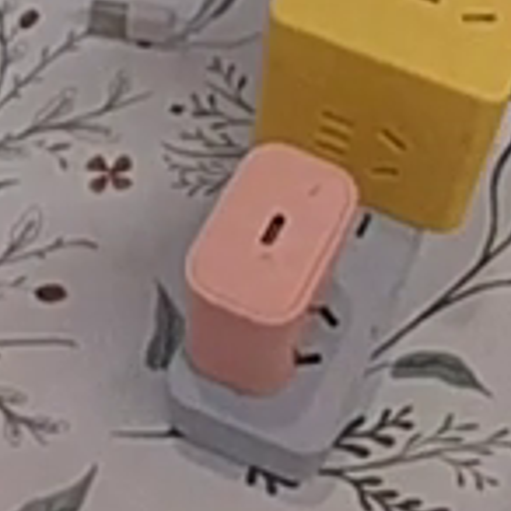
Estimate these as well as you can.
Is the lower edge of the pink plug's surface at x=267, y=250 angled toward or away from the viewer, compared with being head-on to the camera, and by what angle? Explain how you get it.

Normal (right, down, forward): (0.11, -0.42, -0.90)
Result: Toward by 25 degrees.

